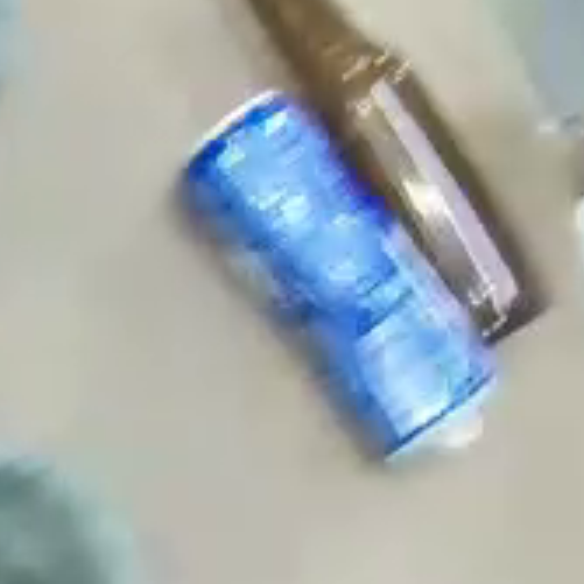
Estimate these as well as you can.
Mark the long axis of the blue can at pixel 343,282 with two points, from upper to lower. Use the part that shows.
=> 219,124 and 457,446
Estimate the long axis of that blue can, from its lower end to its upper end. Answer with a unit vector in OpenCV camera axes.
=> x=-0.61, y=-0.79, z=-0.01
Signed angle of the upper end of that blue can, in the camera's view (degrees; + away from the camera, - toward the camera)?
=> -2
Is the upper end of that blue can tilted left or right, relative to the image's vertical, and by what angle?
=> left by 37 deg
